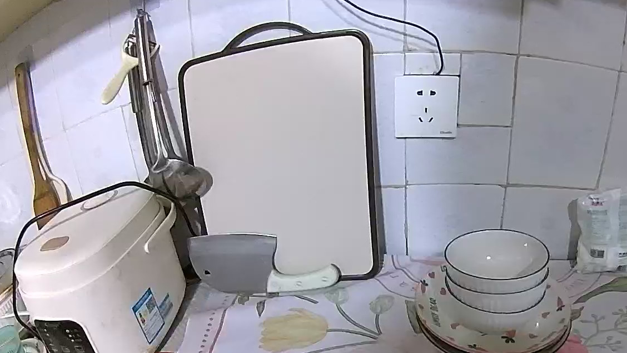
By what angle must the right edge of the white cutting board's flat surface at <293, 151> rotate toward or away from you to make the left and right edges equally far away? turn it 16° away from me
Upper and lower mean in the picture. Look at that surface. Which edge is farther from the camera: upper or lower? lower
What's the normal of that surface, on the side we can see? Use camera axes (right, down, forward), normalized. (-0.23, 0.25, -0.94)
